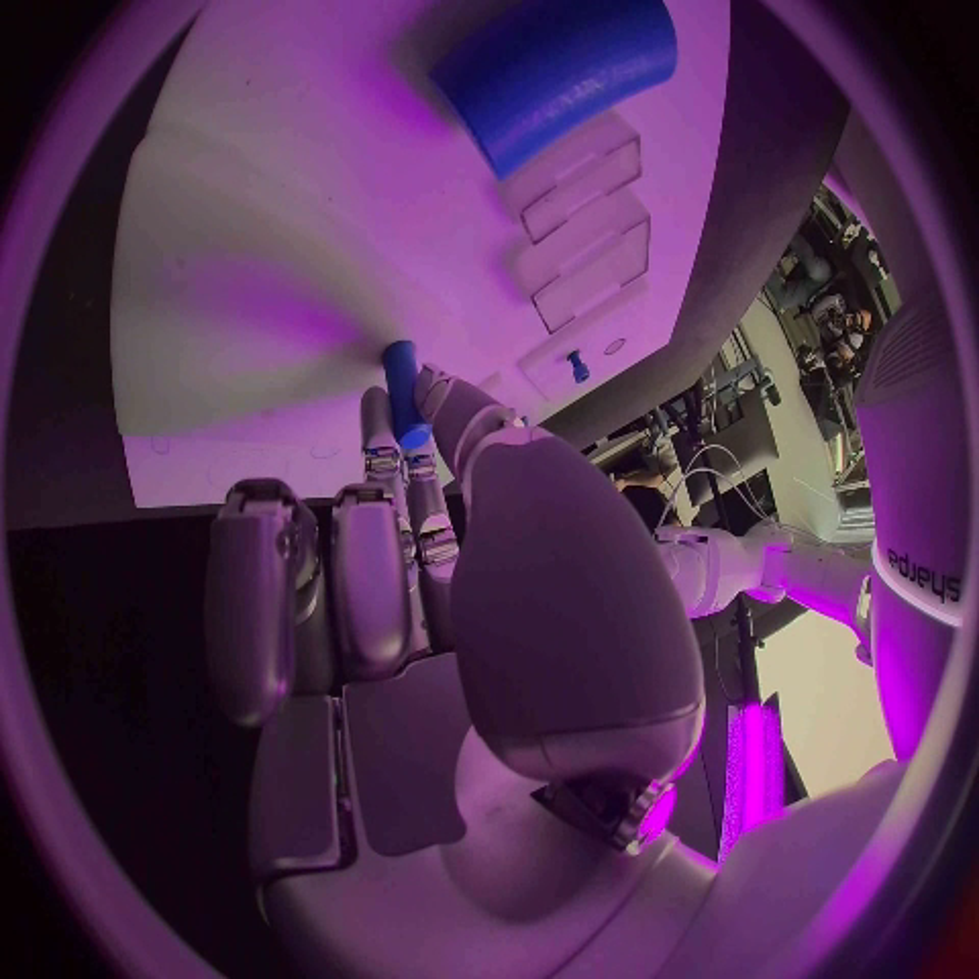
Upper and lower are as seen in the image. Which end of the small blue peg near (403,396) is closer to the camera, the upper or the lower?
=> the lower end
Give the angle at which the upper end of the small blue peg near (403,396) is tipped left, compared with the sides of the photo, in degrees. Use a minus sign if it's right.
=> 7
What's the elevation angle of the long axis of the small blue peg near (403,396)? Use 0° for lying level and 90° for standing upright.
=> 81 degrees
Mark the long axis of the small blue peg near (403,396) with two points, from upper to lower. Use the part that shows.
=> (397,341) and (410,450)
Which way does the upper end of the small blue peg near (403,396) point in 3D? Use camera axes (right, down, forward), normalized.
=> [-0.23, -0.97, 0.12]
